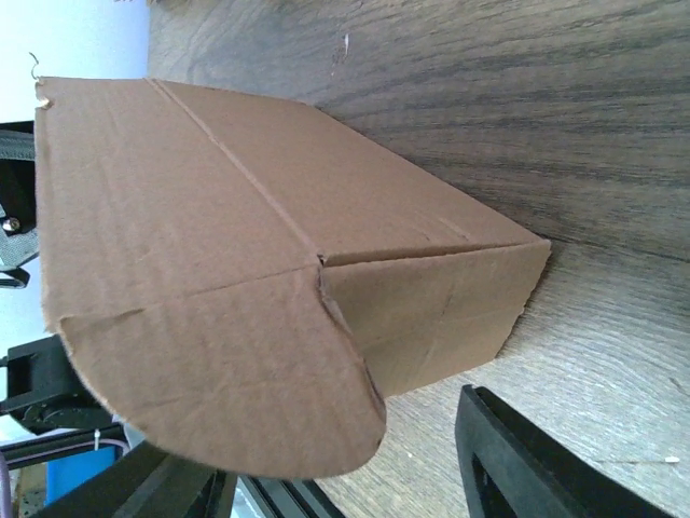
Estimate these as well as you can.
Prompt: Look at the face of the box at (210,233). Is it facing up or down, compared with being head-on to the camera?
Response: up

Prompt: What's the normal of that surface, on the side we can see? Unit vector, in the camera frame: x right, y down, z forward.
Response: (0.19, -0.83, -0.53)

